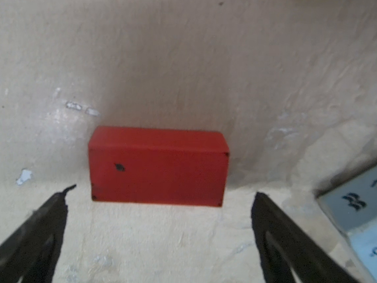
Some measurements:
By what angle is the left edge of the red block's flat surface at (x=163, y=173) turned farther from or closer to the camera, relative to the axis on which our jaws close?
1° farther from the camera
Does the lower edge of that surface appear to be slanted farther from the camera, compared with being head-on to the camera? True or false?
true
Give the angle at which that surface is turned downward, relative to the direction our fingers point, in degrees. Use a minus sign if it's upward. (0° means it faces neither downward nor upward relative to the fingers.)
-10
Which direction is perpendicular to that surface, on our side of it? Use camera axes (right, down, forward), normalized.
[0.11, 0.50, -0.86]
